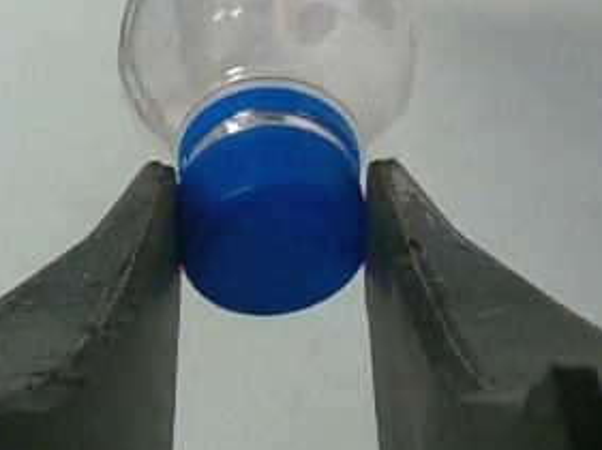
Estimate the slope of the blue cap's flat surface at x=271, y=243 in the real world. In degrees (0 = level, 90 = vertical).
49 degrees
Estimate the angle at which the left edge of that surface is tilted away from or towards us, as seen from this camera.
towards by 1 degree
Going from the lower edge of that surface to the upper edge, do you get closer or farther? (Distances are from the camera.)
closer
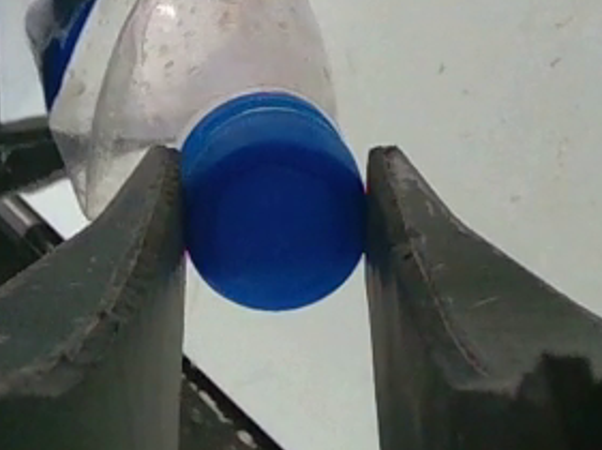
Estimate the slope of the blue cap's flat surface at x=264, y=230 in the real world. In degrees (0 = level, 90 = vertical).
39 degrees
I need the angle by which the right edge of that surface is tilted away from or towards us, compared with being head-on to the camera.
away by 2 degrees
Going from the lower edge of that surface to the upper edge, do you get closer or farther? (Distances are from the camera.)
closer
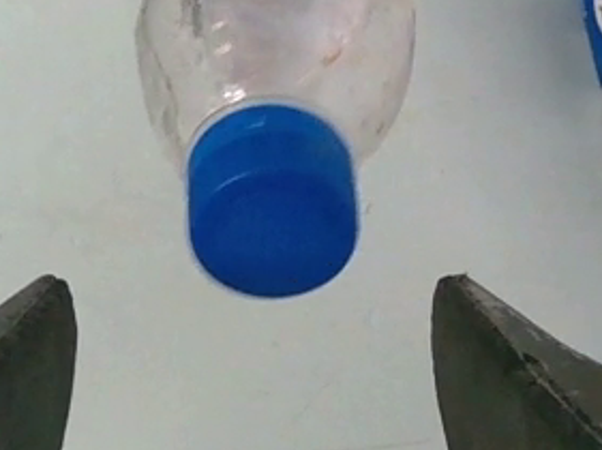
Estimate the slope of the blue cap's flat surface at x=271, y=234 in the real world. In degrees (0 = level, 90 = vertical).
33 degrees
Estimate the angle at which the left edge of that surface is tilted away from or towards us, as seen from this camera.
towards by 3 degrees
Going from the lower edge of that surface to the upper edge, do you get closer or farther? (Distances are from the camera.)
closer
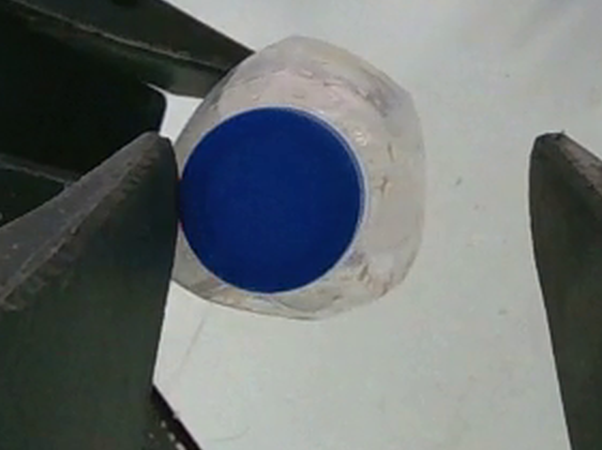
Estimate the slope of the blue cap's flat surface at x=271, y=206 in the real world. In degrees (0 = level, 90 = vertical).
17 degrees
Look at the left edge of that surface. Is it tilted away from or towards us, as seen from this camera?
away
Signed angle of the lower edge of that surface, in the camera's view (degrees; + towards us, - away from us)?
-1
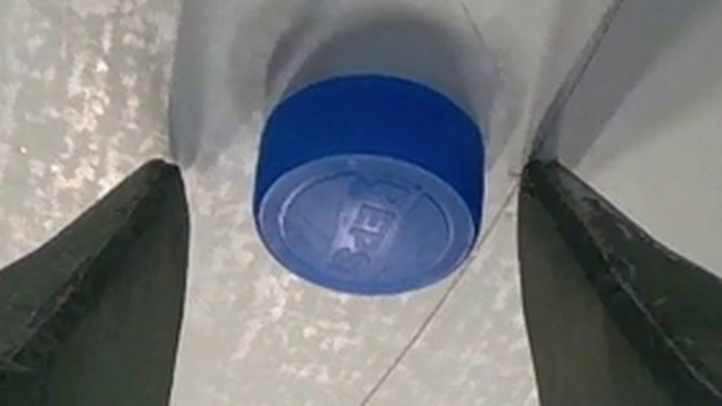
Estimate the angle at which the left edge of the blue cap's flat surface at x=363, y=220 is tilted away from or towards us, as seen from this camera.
away by 5 degrees
